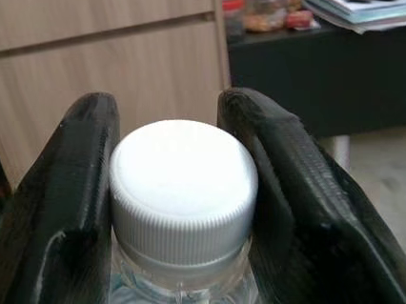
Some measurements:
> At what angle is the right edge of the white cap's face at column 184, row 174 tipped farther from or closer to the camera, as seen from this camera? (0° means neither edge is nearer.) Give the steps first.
Normal (right, down, forward): (0.02, -0.71, -0.71)
Result: 0°.
